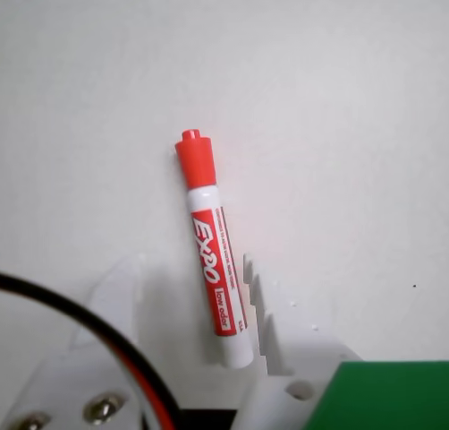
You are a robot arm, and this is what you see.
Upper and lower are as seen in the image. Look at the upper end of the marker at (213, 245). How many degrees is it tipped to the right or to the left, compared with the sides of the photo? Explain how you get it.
Ends: upper (188, 130); lower (239, 367)
Result: 12° left
